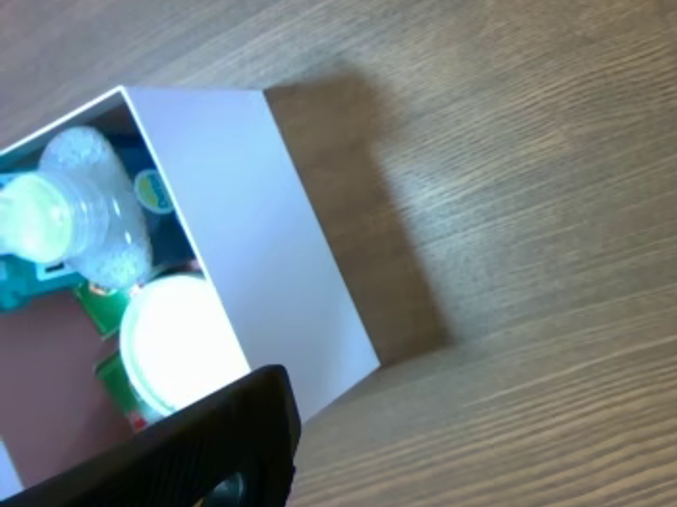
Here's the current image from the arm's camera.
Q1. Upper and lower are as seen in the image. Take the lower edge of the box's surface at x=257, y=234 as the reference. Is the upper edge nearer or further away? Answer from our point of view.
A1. further away

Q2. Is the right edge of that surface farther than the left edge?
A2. yes

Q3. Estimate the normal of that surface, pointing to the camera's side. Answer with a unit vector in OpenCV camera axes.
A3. (0.73, -0.34, -0.60)

